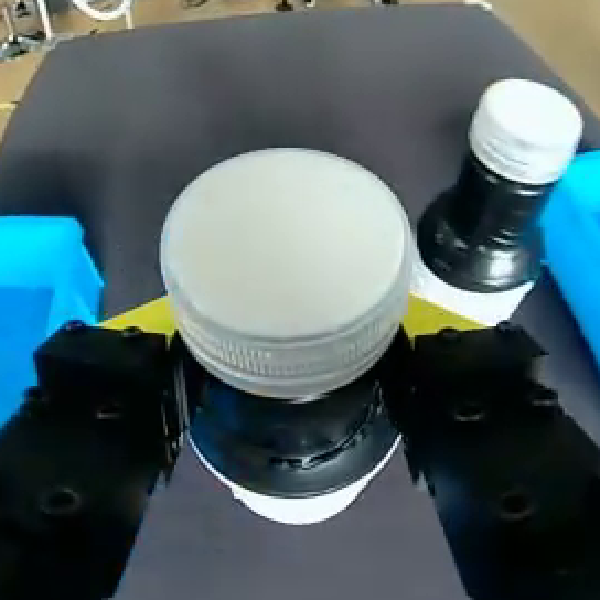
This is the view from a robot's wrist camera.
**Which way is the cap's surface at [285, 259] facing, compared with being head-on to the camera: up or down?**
up

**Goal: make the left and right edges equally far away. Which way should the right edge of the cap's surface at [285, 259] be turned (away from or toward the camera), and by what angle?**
turn it away from the camera by 2 degrees

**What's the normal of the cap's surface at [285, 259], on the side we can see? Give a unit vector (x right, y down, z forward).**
(0.00, -0.34, -0.94)

